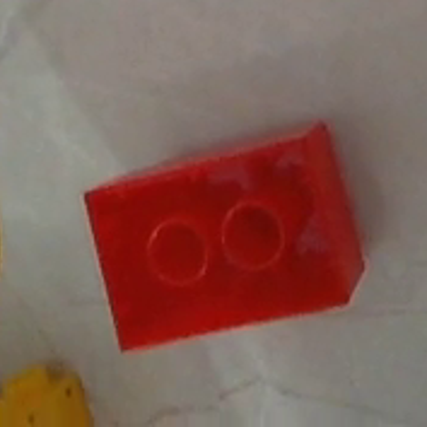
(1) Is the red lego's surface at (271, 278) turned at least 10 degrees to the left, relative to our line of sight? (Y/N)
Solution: Y
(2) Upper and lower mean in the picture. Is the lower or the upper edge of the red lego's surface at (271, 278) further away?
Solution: the lower edge
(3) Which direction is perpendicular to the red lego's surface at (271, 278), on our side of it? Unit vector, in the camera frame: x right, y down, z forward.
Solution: (-0.36, 0.19, -0.91)
